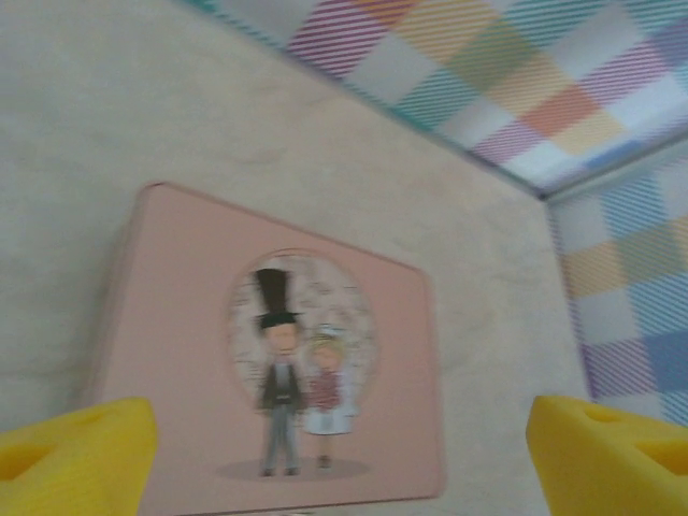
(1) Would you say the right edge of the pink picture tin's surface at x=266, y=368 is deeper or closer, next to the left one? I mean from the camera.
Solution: deeper
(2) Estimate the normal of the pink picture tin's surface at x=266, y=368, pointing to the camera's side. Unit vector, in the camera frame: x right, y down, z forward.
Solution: x=0.61, y=-0.32, z=-0.73
